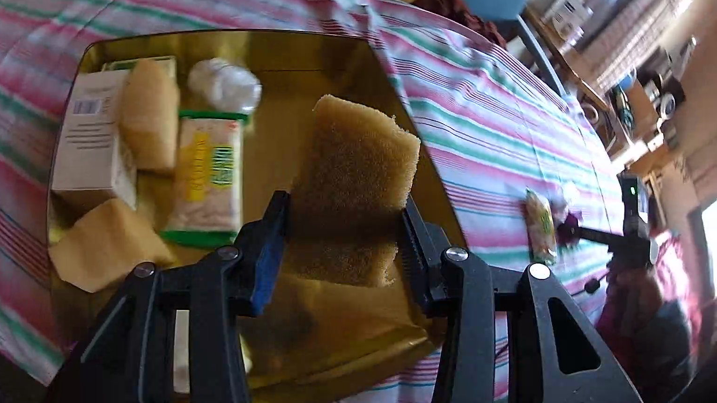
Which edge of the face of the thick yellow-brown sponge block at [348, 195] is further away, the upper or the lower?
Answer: The lower edge.
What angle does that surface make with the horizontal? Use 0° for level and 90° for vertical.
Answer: 38°.
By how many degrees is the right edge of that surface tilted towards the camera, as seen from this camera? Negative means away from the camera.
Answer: -2
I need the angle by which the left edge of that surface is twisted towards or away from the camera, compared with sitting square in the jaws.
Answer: 0°.
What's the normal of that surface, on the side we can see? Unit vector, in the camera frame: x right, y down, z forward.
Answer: x=0.07, y=0.20, z=-0.98
